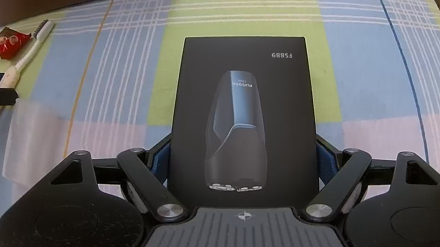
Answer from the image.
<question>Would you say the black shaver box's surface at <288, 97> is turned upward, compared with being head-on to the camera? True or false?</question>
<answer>True</answer>
